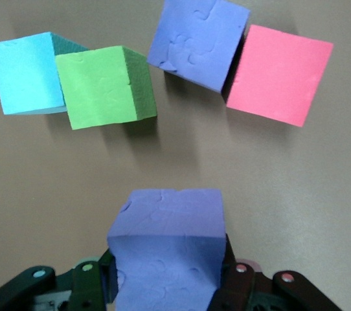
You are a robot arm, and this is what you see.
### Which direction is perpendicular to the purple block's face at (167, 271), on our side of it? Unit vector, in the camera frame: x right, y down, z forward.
(-0.13, 0.22, -0.97)

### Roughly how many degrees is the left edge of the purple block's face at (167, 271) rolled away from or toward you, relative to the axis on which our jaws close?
5° away from me

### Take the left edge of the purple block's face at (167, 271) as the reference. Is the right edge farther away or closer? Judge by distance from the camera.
Closer

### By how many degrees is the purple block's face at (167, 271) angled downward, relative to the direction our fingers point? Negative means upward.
8

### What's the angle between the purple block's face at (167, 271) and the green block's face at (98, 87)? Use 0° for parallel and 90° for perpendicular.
2°

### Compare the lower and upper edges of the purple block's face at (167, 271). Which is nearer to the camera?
The upper edge

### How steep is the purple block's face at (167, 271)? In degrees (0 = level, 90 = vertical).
4°

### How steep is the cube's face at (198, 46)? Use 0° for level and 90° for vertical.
1°

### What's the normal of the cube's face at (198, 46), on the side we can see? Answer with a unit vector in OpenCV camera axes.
(-0.18, 0.21, -0.96)

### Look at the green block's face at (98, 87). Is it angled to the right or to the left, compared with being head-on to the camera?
To the left

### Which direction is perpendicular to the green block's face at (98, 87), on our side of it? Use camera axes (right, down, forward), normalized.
(-0.17, 0.22, -0.96)

